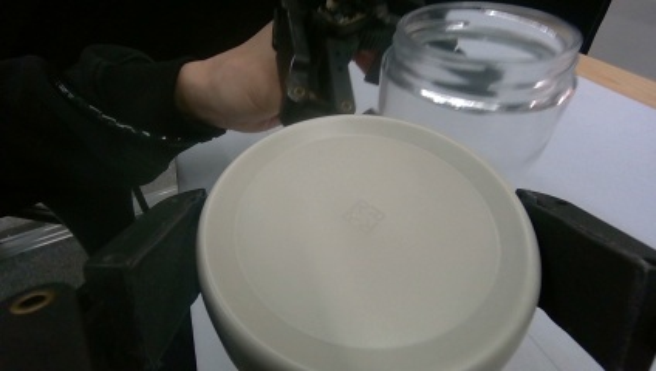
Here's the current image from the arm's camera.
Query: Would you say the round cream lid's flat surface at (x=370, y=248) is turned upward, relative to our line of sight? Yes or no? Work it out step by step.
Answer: Normal (right, down, forward): x=0.02, y=-0.62, z=-0.78
Result: yes
